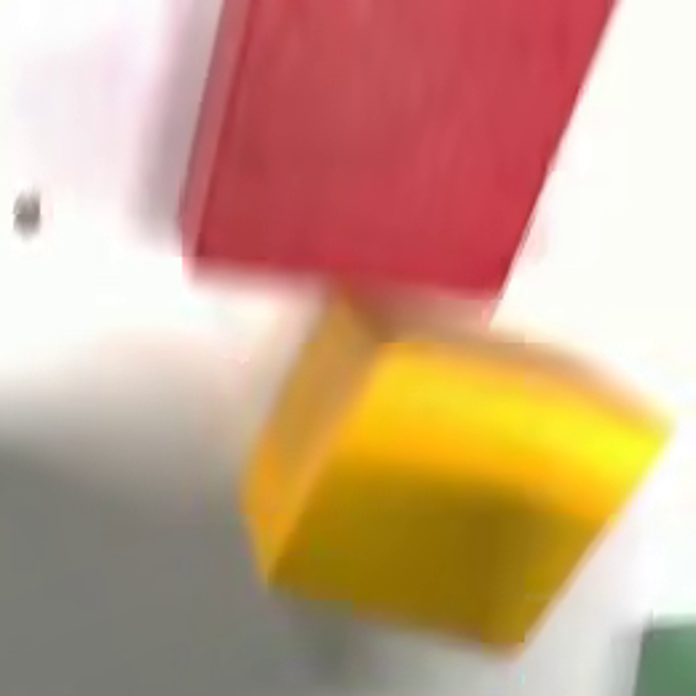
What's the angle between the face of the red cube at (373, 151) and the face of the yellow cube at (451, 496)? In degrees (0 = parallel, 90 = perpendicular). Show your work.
Normal (right, down, forward): (0.15, 0.35, -0.92)
Other normal: (0.07, 0.36, -0.93)
Result: 5 deg
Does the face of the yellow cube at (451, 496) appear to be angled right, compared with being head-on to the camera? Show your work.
Normal (right, down, forward): (0.07, 0.36, -0.93)
Result: yes
